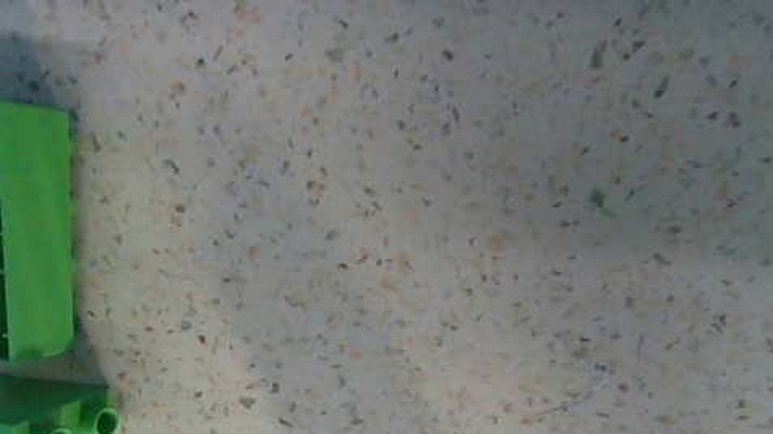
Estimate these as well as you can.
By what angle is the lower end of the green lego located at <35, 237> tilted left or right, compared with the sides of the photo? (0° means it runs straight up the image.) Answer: 2 degrees right.
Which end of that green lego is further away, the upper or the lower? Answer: Lower.
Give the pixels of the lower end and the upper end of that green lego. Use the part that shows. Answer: <39, 363> and <31, 104>
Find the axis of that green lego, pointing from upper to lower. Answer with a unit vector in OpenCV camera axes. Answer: (-0.12, 0.99, 0.08)
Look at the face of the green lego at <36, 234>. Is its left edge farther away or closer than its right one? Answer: Closer.
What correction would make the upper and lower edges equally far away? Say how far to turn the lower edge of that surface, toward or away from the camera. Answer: Turn it 10 degrees toward the camera.
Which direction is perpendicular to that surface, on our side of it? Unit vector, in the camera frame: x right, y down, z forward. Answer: (0.93, 0.14, -0.35)
